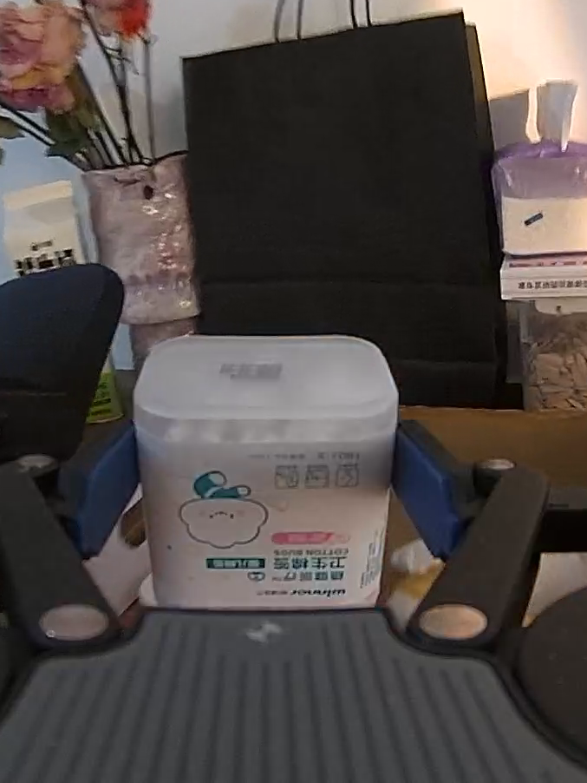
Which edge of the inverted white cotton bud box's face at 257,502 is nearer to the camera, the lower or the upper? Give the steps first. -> Normal (right, down, forward): [0.02, 0.36, -0.93]
Result: Upper.
